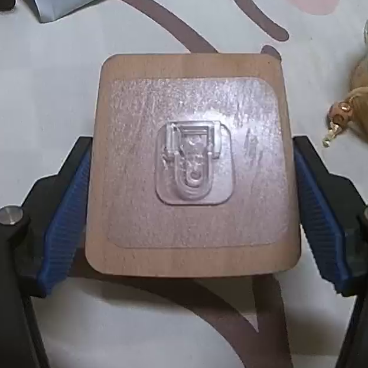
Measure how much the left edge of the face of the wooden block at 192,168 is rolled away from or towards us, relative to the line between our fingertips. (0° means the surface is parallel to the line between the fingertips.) 0 deg
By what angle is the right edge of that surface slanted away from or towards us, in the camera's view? away from us by 1 deg
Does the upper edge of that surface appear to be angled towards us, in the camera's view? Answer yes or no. no
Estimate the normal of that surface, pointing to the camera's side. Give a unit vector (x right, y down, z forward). (0.00, -0.20, -0.98)
